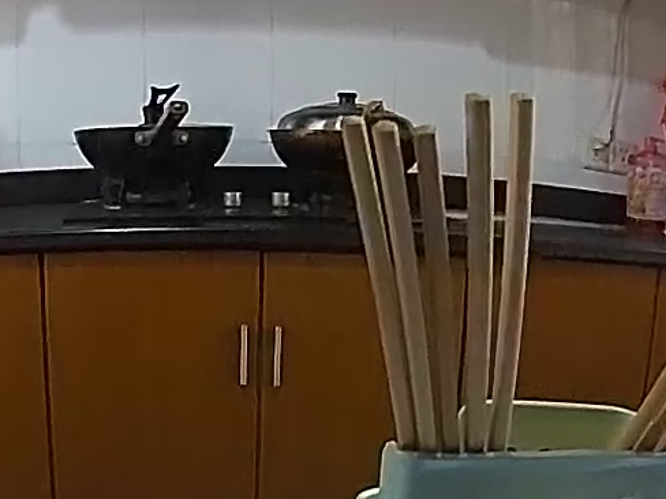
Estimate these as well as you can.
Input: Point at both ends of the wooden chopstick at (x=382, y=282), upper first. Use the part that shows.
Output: (x=350, y=117) and (x=408, y=448)
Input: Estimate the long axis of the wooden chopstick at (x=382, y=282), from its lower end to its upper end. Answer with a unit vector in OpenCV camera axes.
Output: x=-0.18, y=-0.87, z=-0.47
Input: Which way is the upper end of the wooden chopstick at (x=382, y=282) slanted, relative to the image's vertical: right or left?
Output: Left
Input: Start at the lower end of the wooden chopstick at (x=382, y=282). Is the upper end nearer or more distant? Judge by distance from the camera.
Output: Nearer
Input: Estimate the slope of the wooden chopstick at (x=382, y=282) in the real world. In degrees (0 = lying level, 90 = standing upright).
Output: 63°
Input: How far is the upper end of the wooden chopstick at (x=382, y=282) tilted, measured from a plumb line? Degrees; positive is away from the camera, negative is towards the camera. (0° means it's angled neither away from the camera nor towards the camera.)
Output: -24
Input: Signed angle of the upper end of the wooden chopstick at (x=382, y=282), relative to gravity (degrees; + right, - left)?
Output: -12
